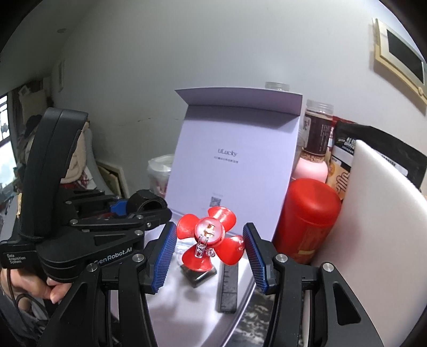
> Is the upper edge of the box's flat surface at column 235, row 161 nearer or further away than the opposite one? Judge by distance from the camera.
further away
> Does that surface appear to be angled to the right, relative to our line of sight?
no
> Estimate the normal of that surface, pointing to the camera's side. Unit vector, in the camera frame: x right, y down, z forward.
[-0.40, -0.09, -0.91]
